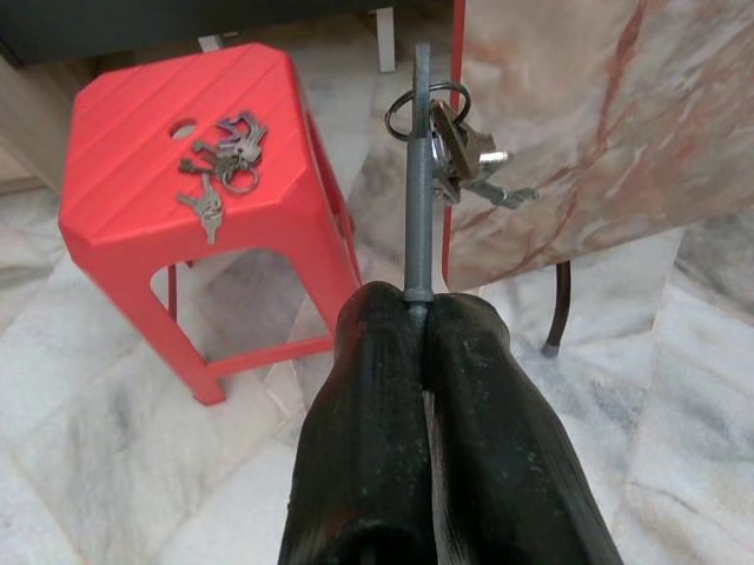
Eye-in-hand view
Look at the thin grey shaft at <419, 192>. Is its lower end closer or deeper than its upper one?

Closer

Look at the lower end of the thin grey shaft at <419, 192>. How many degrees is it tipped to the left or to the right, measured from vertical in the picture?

1° left

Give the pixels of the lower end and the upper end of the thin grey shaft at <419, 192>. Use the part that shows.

<416, 327> and <422, 44>

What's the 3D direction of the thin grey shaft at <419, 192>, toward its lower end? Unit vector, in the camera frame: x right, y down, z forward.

x=-0.05, y=0.92, z=-0.38

